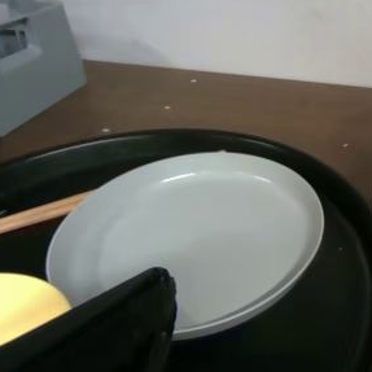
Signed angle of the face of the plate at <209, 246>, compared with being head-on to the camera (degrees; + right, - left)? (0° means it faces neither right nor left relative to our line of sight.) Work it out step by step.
Normal (right, down, forward): [-0.15, -0.78, -0.61]
Result: -11
